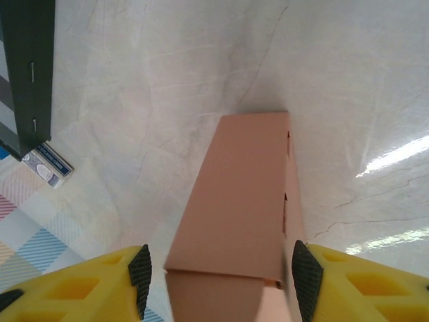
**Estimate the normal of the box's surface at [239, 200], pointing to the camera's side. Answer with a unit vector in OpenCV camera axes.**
[-0.20, -0.79, -0.57]

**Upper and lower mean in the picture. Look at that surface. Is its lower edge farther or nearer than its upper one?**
Nearer

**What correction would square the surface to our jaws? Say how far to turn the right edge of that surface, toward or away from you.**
Turn it away from me by 10°

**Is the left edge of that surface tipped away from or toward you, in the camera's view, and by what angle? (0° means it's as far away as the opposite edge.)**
Away by 12°

